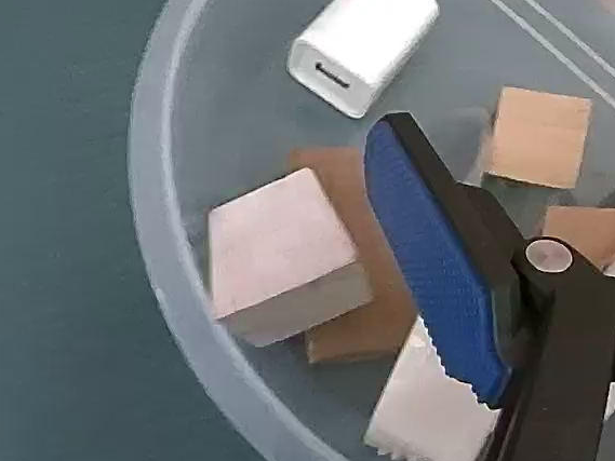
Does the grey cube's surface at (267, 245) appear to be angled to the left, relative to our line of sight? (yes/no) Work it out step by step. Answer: Normal (right, down, forward): (-0.30, -0.65, -0.70)
Result: yes
